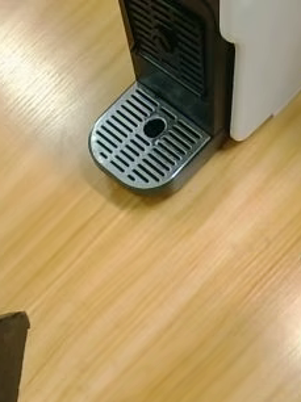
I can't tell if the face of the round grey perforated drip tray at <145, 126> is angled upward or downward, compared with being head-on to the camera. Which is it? Up.
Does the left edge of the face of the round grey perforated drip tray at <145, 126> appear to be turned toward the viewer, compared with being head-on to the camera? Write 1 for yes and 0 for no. 0
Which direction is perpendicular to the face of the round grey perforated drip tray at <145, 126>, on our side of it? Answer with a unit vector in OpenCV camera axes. [-0.14, -0.49, -0.86]
